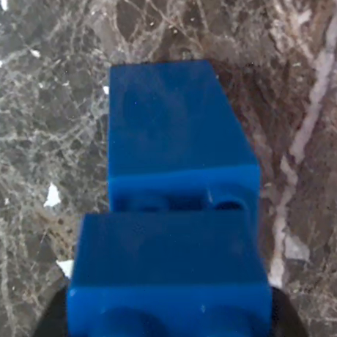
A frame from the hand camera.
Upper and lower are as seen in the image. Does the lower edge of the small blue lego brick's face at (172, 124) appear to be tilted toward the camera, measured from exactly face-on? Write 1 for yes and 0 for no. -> 1
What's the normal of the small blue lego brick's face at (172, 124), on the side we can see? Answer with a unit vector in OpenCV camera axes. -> [-0.06, -0.85, -0.53]
